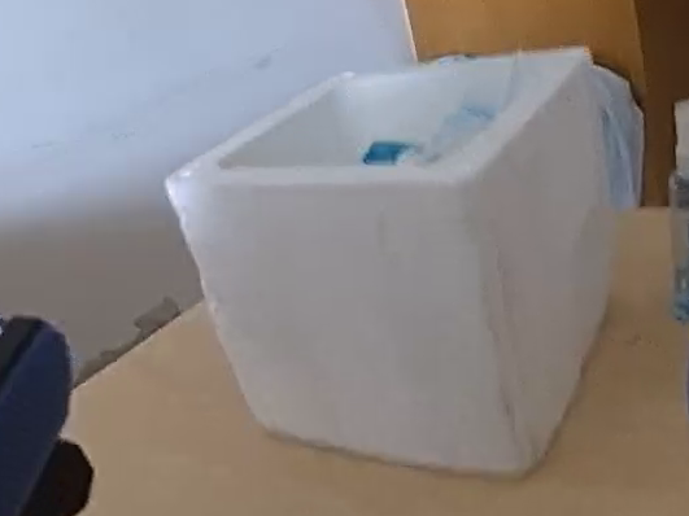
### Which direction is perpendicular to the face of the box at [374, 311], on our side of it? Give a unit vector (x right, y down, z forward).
[-0.52, 0.49, -0.70]

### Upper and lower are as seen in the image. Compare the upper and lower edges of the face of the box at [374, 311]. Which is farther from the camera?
the lower edge

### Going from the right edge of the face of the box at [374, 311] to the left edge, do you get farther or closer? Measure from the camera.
farther

